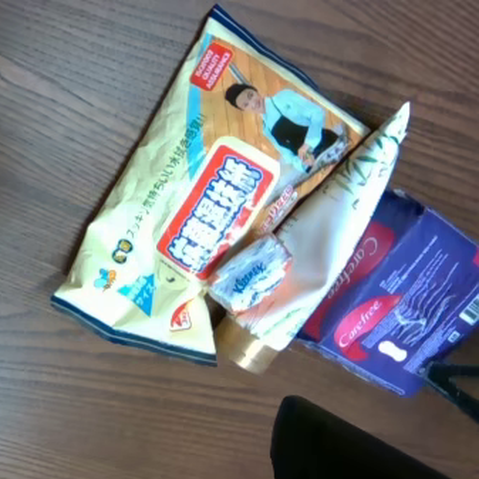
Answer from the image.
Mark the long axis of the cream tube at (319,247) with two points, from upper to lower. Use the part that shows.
(406,103) and (244,369)
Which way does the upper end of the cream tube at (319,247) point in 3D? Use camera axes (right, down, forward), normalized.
[0.46, -0.88, 0.10]
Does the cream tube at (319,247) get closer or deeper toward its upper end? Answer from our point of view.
deeper
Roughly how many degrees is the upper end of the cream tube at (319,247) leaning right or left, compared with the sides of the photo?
31° right
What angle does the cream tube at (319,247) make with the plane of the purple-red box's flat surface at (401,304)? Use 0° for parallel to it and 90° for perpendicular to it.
3°
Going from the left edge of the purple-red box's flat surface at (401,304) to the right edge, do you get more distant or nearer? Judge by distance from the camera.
more distant
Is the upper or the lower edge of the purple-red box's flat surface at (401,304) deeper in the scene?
the lower edge
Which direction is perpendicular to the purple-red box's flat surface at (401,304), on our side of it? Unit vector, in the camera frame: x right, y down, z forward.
[0.46, 0.20, -0.87]
